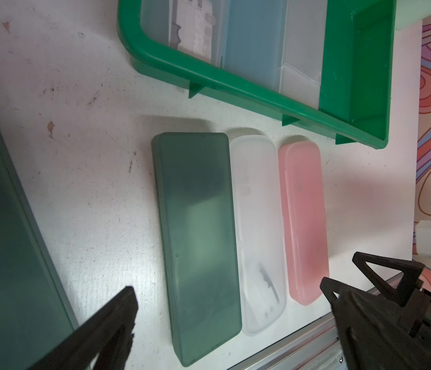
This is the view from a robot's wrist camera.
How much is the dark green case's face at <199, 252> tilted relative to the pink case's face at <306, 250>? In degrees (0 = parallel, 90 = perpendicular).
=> 3 deg
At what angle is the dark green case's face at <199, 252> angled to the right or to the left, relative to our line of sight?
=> 25 deg right
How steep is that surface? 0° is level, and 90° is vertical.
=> 1 deg
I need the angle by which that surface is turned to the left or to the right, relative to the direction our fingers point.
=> 36 deg right
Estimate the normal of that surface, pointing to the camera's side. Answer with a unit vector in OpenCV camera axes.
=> (0.47, 0.03, -0.88)
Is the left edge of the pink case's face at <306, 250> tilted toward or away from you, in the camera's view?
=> Toward
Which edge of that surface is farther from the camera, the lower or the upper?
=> Lower
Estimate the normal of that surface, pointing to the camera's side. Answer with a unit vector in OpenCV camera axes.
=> (0.47, 0.08, -0.88)
